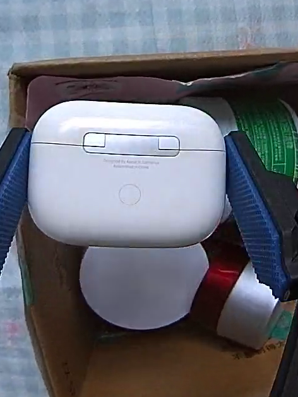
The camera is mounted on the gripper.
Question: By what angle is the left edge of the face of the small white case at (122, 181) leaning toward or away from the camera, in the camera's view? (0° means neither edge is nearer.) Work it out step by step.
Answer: Normal (right, down, forward): (0.01, 0.08, -1.00)
Result: 3 degrees away

